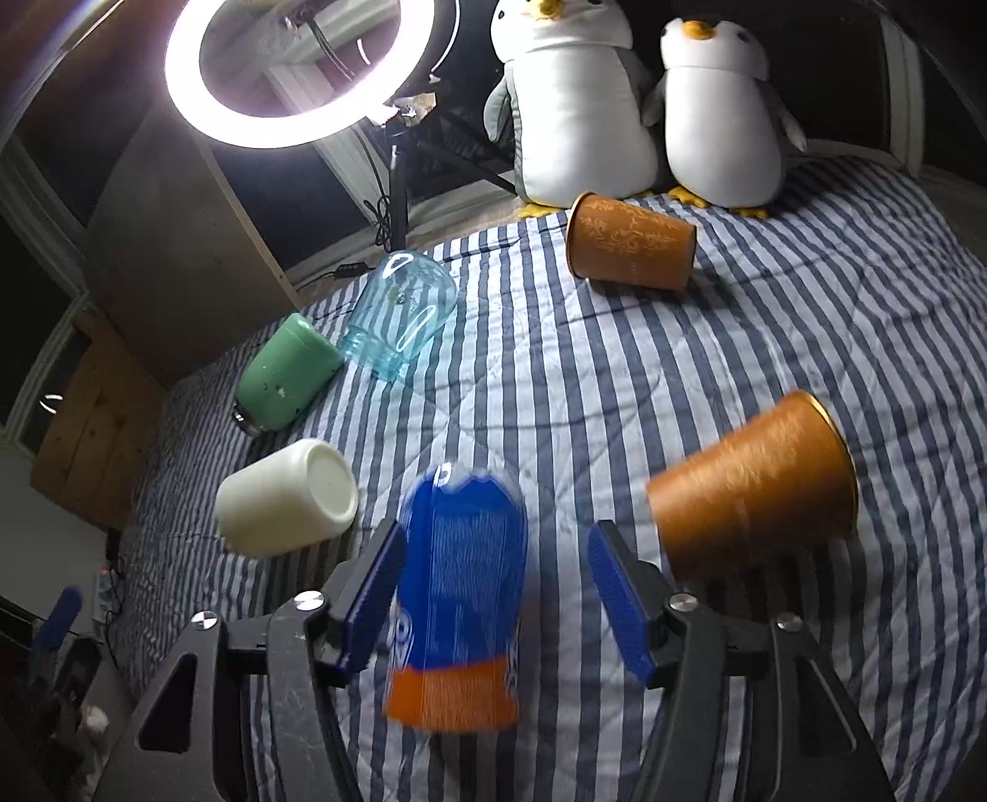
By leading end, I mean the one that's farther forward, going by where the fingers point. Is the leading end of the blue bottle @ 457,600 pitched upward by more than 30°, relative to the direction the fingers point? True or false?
True
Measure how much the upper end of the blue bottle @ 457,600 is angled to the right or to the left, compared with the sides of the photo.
To the right by 4°
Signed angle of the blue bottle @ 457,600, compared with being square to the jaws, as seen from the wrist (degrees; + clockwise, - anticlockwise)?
4
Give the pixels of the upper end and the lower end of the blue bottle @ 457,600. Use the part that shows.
467,462 and 449,735
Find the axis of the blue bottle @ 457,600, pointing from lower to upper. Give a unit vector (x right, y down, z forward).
x=0.05, y=-0.86, z=0.50
